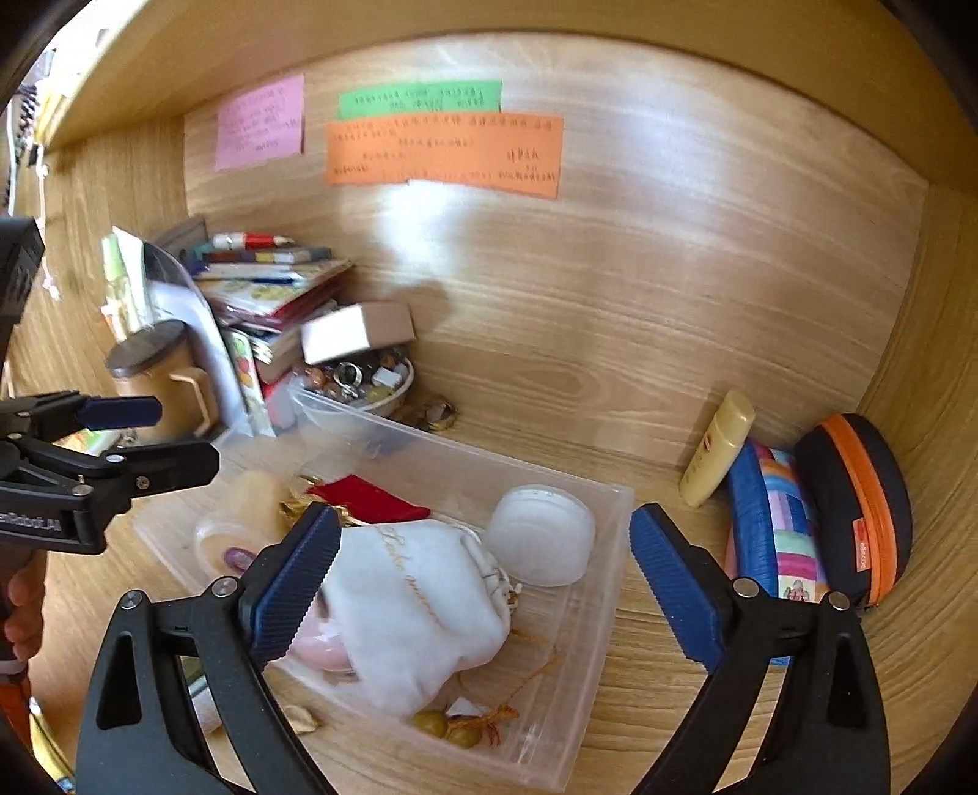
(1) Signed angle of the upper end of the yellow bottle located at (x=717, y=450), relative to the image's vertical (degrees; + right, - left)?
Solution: 27
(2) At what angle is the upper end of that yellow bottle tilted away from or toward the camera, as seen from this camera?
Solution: toward the camera by 31°
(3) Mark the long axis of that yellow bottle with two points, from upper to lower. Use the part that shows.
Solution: (x=743, y=394) and (x=687, y=505)
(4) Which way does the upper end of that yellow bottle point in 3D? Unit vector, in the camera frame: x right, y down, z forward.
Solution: [0.07, -0.84, -0.54]
